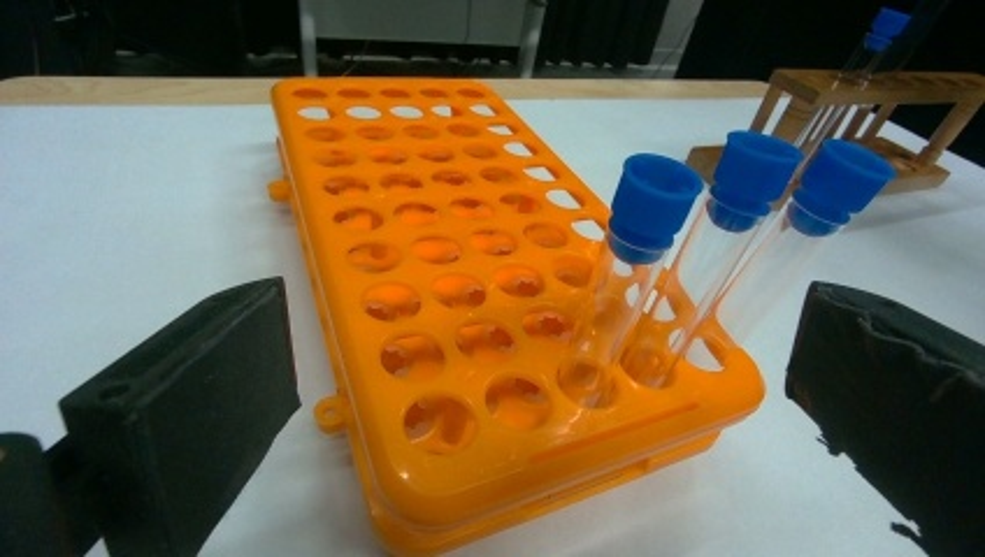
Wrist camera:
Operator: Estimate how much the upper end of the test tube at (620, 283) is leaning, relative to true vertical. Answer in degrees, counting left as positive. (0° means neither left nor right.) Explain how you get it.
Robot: Ends: upper (668, 159); lower (574, 402)
Axis, lower to upper (right, down, forward): (0.07, -0.67, -0.74)
Up: (0.16, -0.74, -0.65)
Result: 2
